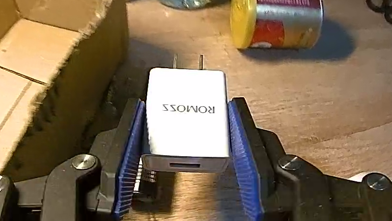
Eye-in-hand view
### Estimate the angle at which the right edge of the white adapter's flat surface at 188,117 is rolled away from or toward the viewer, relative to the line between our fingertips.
3° away from the viewer

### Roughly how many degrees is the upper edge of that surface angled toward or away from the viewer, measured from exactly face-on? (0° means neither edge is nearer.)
25° away from the viewer

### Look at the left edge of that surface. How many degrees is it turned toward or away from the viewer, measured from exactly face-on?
3° toward the viewer

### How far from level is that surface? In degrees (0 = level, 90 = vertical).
5°

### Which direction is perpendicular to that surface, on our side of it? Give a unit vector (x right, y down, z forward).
(0.08, -0.45, -0.89)

